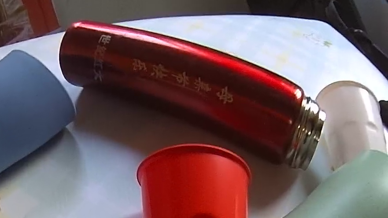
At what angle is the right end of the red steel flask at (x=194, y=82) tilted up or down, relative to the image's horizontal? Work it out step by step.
Ends: right (x=315, y=150); left (x=61, y=41)
Result: Down by 23 deg.
